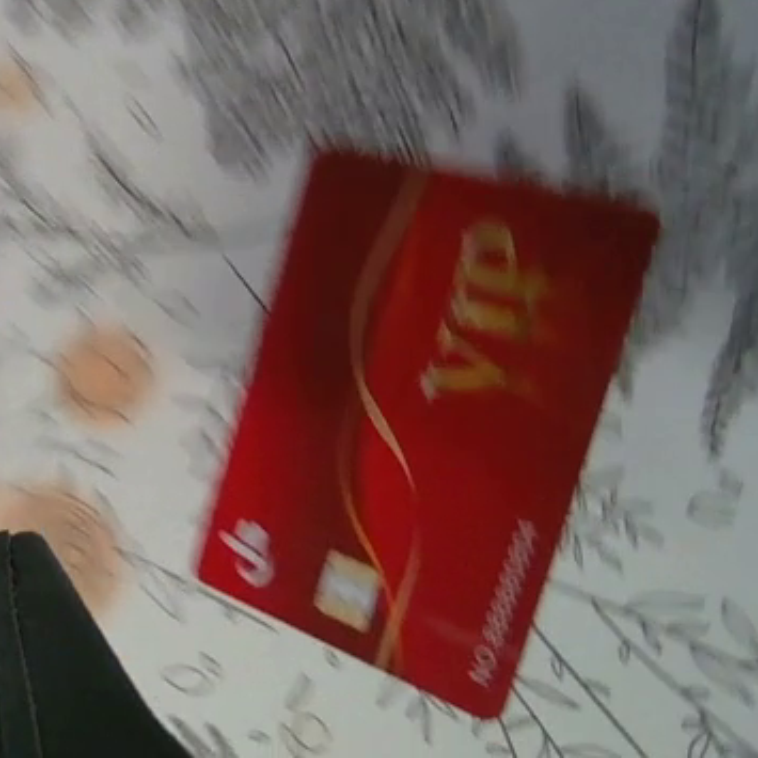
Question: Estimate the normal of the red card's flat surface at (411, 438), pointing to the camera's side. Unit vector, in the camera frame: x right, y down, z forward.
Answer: [-0.21, 0.06, -0.98]

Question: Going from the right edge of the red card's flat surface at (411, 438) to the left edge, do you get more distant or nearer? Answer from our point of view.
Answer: more distant

